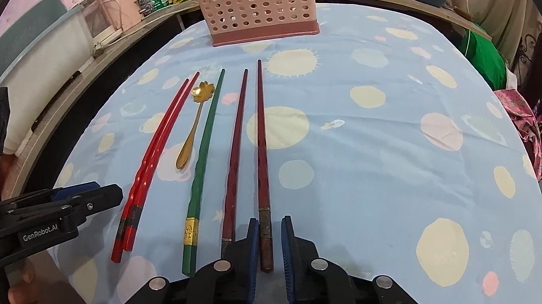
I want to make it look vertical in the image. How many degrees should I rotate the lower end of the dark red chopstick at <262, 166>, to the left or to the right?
Turn it left by 2°.
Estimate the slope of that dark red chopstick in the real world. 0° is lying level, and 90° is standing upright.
1°.
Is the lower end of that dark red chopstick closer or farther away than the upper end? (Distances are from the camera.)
Closer.
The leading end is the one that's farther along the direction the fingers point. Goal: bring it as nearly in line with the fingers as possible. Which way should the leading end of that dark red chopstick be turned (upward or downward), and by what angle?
Turn it down by 42°.
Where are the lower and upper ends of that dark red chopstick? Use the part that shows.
<267, 272> and <259, 59>
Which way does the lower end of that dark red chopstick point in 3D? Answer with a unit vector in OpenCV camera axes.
x=0.05, y=0.77, z=-0.63
